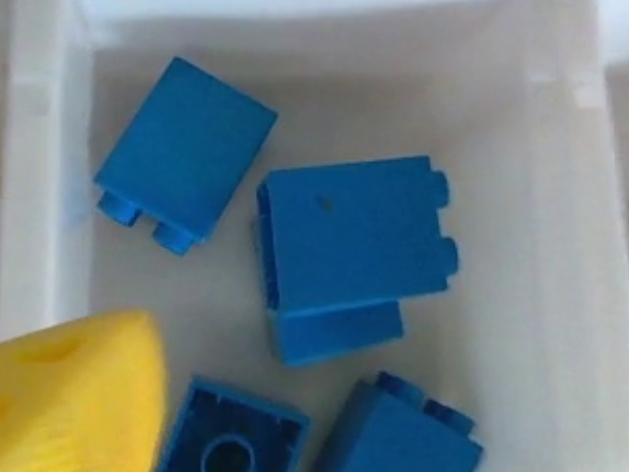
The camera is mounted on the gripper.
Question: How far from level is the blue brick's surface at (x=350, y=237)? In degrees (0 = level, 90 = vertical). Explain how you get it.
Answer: Normal (right, down, forward): [0.16, -0.07, -0.98]
Up: [0.14, -0.07, -0.99]
Result: 1°.

